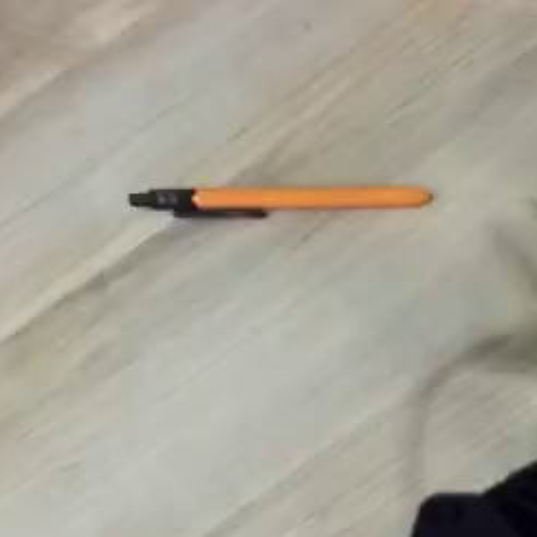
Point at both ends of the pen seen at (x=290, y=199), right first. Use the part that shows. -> (x=430, y=196) and (x=132, y=204)
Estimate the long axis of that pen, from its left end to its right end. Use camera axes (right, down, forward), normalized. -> [0.92, -0.06, -0.38]
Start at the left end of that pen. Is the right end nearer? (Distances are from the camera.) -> Yes
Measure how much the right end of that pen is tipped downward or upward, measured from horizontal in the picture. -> 2° up
